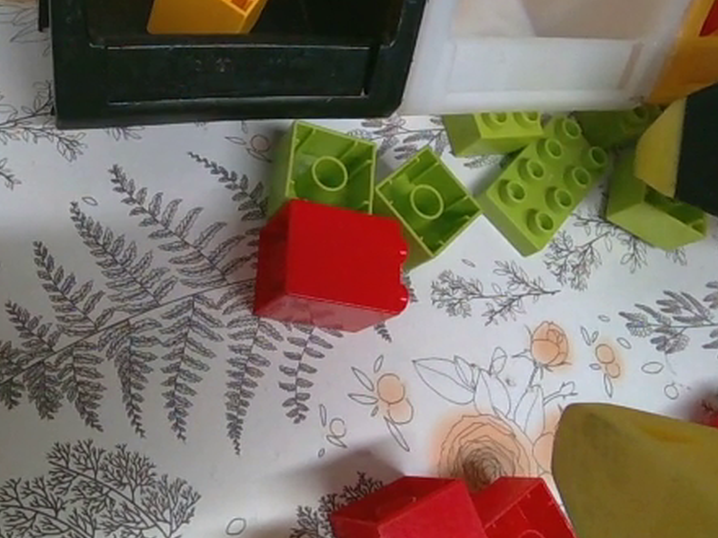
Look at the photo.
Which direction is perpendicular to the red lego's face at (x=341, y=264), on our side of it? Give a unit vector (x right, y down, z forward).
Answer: (0.44, -0.27, -0.86)
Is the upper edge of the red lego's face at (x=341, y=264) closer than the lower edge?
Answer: no
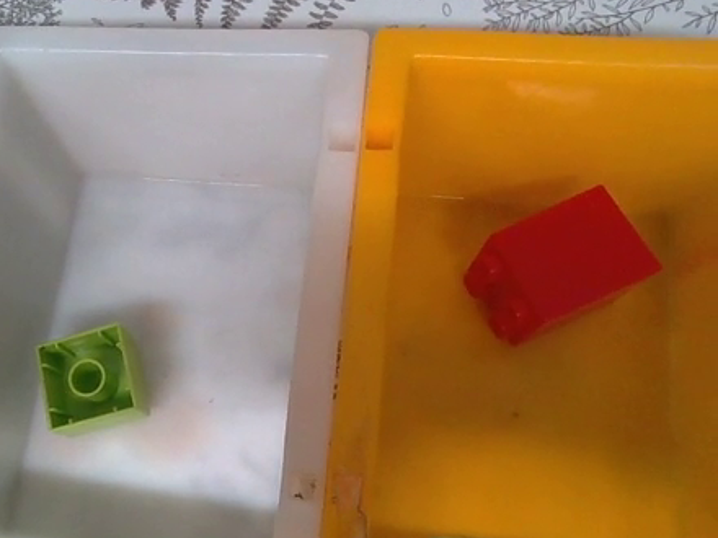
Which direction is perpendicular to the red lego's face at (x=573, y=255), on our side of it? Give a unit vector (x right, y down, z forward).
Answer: (0.05, -0.31, -0.95)
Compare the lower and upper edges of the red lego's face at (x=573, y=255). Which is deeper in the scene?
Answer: the upper edge
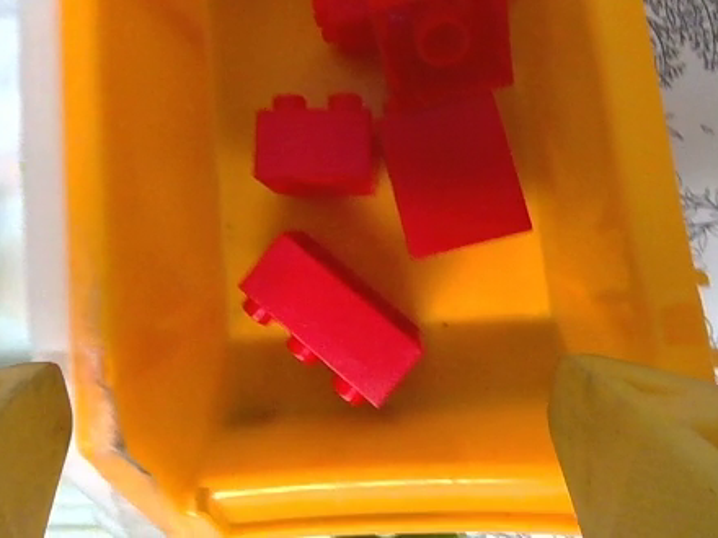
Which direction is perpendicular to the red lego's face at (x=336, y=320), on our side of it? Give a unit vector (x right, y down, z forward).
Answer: (-0.08, 0.07, -0.99)
